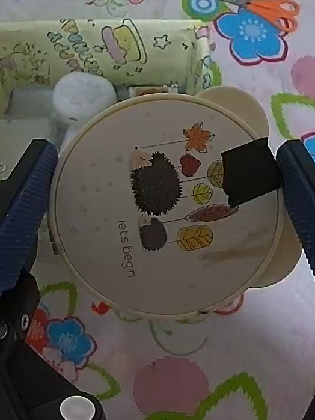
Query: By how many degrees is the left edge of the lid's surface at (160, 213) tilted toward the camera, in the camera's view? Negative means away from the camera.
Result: -3
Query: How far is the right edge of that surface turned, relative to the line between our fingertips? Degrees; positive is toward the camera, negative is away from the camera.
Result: 2
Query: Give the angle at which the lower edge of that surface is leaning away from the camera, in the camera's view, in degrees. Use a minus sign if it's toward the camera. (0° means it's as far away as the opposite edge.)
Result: 1
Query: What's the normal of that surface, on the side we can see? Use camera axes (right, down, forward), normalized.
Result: [-0.06, 0.00, -1.00]
